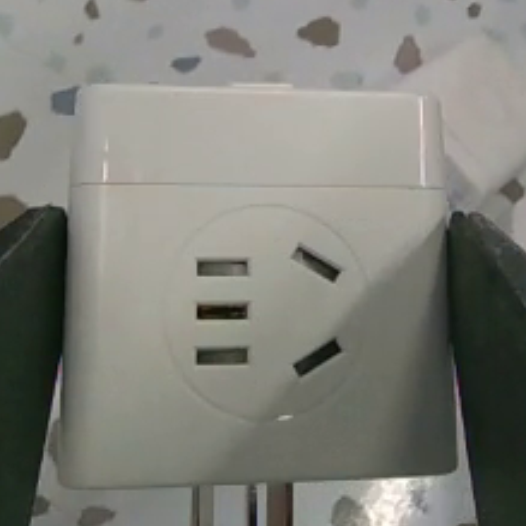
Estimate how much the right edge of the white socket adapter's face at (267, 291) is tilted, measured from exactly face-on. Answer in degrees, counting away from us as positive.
6
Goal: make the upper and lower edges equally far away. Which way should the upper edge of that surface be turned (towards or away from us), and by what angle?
Turn it 1° towards us
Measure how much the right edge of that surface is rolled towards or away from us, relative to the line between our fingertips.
7° away
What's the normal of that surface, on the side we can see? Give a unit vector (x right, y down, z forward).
x=0.09, y=-0.05, z=-0.99
